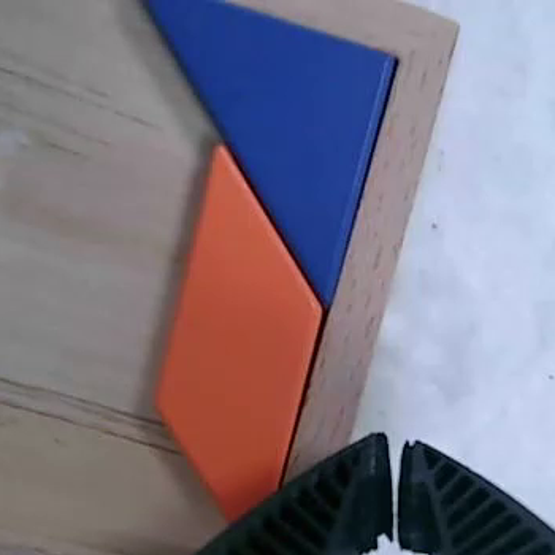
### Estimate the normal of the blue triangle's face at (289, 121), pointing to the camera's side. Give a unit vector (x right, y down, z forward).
(-0.17, -0.14, -0.98)

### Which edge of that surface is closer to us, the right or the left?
Right

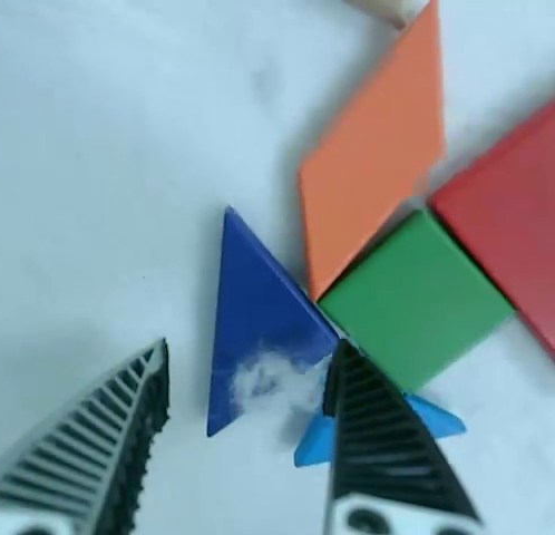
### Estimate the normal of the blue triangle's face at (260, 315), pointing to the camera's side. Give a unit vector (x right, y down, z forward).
(0.05, 0.29, -0.96)

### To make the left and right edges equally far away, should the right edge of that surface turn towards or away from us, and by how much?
Turn it 1 degree towards us

